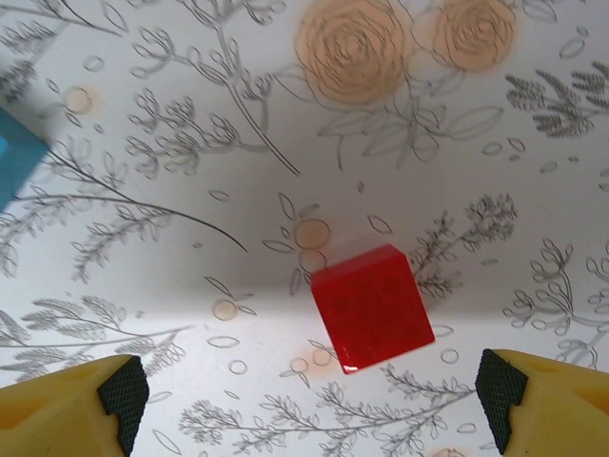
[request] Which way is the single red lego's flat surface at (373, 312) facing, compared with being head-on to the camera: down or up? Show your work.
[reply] Normal (right, down, forward): [0.02, 0.11, -0.99]
Result: down
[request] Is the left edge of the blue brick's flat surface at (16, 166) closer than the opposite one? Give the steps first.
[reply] Normal (right, down, forward): [0.76, 0.65, 0.07]
Result: yes
